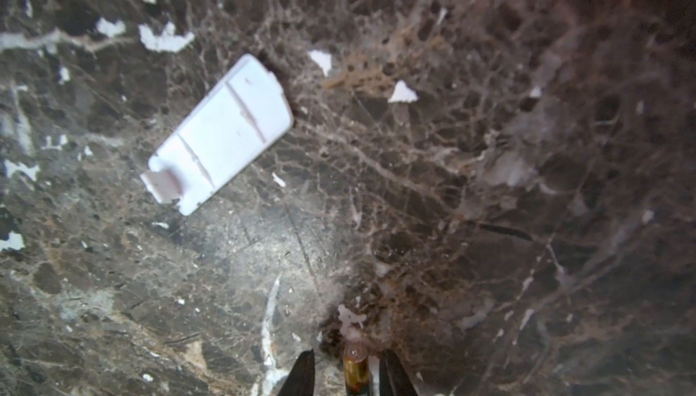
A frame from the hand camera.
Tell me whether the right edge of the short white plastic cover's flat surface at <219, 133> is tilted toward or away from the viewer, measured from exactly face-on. Toward
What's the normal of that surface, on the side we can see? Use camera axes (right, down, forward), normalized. x=-0.14, y=0.16, z=-0.98
